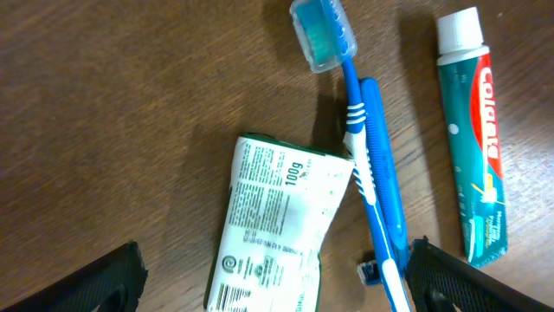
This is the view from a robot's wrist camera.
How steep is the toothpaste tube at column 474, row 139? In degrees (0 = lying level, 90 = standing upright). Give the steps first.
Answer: Ends: upper column 458, row 12; lower column 489, row 268
Axis, lower to upper (right, down, forward): [-0.28, -0.93, -0.23]
Up: [0.08, 0.14, -0.99]
Result: 4 degrees
